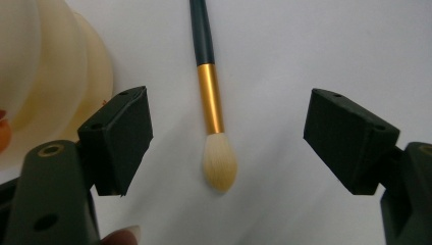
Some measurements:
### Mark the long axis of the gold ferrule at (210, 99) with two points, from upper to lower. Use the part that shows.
(205, 64) and (215, 133)

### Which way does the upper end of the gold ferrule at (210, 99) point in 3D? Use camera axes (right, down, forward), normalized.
(-0.15, -0.99, 0.03)

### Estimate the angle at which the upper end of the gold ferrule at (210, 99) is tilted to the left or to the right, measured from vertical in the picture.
Left by 9 deg

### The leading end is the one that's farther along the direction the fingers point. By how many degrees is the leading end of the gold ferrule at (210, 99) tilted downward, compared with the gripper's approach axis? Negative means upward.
-71

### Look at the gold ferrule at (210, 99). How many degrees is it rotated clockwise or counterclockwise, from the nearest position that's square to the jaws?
CCW by 9 deg

